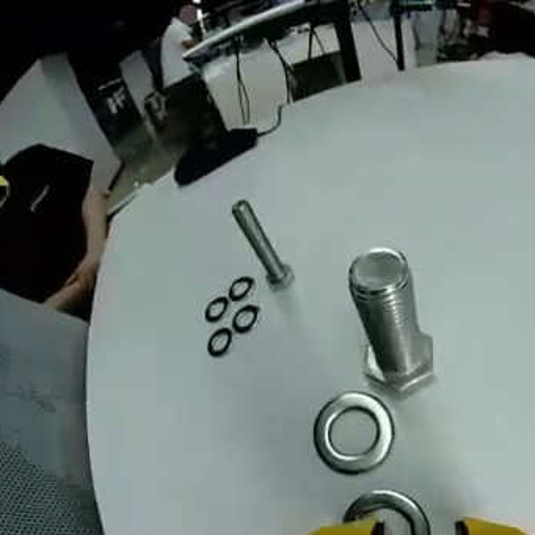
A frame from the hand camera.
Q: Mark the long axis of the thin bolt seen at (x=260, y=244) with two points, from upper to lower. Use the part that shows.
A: (x=236, y=202) and (x=286, y=285)
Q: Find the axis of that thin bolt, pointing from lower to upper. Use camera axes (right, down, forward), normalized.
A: [-0.43, -0.65, -0.63]
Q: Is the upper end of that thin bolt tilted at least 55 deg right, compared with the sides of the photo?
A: No
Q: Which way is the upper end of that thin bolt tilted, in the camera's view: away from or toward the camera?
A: Toward
